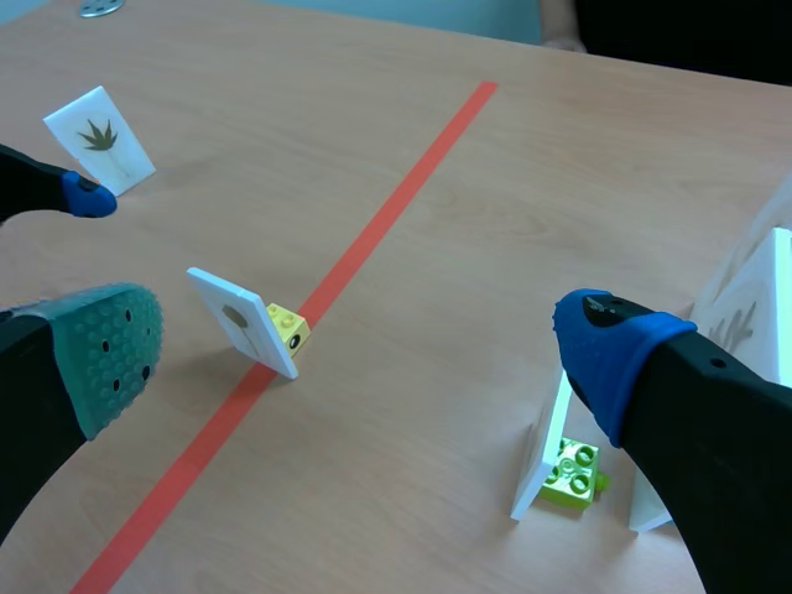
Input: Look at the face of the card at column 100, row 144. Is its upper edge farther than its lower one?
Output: Nope.
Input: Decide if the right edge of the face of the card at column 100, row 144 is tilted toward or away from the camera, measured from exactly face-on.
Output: Away from the camera.
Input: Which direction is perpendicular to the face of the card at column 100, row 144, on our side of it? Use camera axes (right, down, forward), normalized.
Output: [0.74, 0.48, -0.46]
